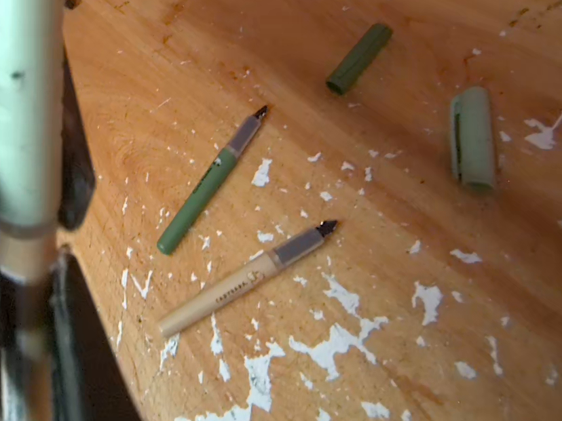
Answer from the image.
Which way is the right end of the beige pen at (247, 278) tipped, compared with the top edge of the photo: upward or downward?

Upward.

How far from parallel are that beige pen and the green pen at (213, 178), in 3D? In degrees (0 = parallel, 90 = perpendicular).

22 degrees.

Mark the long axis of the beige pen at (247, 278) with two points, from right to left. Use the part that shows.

(337, 222) and (160, 331)

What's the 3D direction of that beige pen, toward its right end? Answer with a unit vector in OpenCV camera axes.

(0.82, -0.56, 0.08)

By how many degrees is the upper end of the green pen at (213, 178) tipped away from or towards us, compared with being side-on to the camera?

Away from us by 13 degrees.

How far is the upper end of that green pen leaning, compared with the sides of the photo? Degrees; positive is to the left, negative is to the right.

-36

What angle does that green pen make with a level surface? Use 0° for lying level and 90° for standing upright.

1 degree.

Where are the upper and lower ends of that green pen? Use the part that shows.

(265, 105) and (161, 251)

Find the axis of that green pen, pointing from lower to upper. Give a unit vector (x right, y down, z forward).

(0.56, -0.79, 0.25)

